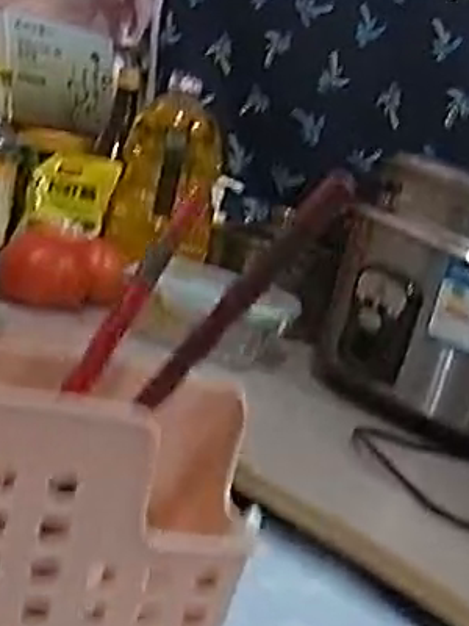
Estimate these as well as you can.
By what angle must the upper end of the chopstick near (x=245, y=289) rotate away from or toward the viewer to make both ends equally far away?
turn it 4° away from the viewer
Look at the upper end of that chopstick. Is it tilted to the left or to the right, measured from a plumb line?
to the right
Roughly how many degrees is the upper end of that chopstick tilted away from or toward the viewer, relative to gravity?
2° away from the viewer
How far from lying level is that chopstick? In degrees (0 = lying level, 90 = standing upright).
65°
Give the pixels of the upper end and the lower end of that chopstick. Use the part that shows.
(x=348, y=175) and (x=142, y=407)
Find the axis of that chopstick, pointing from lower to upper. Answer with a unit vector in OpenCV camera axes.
x=0.65, y=-0.76, z=-0.09
